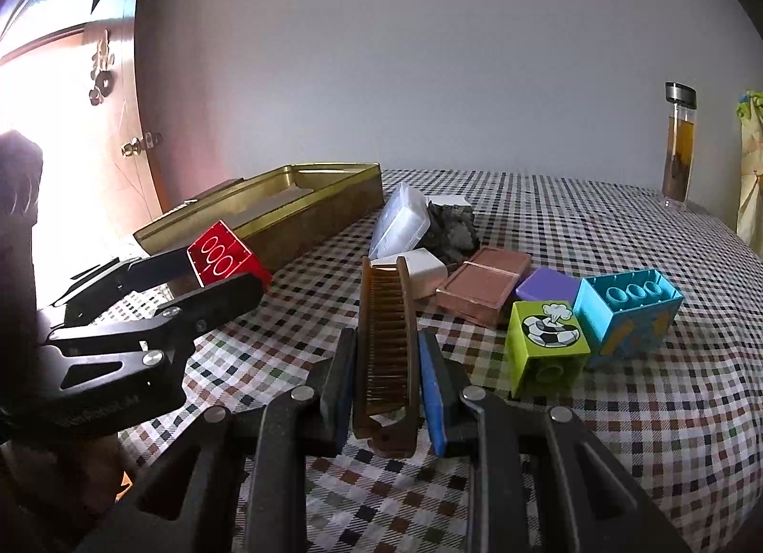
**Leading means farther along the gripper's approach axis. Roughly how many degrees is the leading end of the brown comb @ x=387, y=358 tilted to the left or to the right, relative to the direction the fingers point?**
To the right by 1 degree

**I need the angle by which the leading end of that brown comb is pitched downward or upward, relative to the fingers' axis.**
Upward by 31 degrees

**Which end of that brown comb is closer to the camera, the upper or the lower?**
The lower end

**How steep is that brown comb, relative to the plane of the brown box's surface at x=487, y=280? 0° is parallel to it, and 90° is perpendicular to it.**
17 degrees

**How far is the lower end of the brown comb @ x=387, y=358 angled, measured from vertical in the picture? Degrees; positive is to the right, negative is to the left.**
0

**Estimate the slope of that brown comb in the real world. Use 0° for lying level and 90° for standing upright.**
16 degrees

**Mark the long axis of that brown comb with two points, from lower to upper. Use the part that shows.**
x=386, y=457 and x=387, y=257

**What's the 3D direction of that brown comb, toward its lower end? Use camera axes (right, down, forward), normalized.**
[-0.02, 0.75, -0.66]

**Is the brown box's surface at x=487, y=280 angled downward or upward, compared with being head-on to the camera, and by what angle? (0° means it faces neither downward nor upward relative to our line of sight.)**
Upward by 57 degrees

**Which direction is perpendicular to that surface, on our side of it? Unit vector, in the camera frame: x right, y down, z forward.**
[-0.13, -0.85, -0.51]

